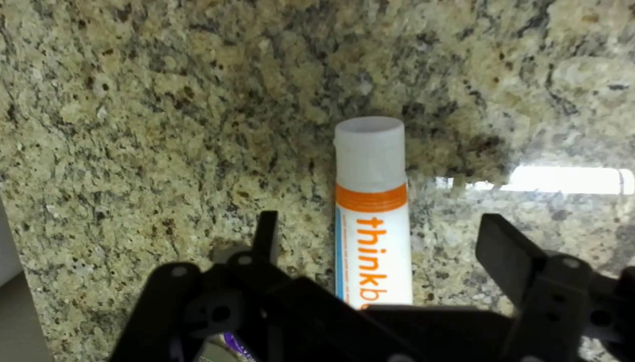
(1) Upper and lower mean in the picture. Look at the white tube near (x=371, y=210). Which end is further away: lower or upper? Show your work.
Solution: Ends: lower (x=374, y=308); upper (x=369, y=117)
Axis, upper to lower (right, down, forward): x=0.08, y=0.93, z=0.35
Result: the lower end
